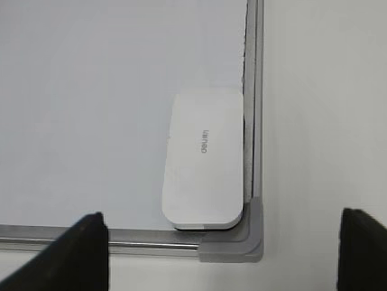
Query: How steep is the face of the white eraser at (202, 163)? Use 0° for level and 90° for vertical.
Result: 4 deg
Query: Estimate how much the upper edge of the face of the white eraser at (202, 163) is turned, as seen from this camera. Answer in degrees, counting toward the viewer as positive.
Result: -35
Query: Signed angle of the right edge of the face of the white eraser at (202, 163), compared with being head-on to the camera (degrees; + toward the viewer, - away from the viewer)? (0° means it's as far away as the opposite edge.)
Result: 7
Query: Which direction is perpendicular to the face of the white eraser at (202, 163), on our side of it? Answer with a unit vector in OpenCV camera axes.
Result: x=-0.12, y=-0.60, z=-0.79
